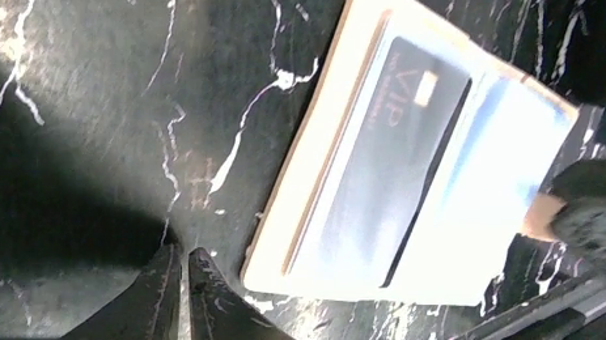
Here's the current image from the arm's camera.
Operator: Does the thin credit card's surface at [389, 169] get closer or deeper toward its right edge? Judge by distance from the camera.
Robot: Deeper.
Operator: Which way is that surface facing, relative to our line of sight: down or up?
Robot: Down.
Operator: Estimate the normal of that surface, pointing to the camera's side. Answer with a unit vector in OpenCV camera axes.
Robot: x=0.64, y=0.30, z=-0.71
